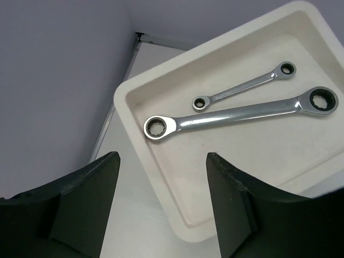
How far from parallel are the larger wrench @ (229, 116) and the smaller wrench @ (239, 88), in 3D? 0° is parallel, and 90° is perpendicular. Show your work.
Ends: right (337, 98); left (143, 130)
Axis, left to right (right, down, forward): (0.98, -0.16, -0.06)
Other ends: right (295, 67); left (192, 106)
Other axis, left to right: (0.93, -0.36, 0.03)
Result: 13 degrees
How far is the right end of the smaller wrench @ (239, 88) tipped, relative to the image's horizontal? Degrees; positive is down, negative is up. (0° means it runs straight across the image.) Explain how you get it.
Ends: right (295, 67); left (192, 106)
Result: -21
